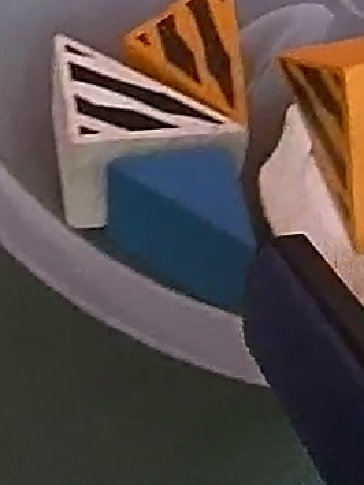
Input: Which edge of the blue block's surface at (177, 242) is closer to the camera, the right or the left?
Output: Right.
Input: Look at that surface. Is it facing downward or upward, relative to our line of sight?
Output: Down.
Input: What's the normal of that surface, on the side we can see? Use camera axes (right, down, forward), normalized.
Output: (-0.56, 0.60, -0.57)
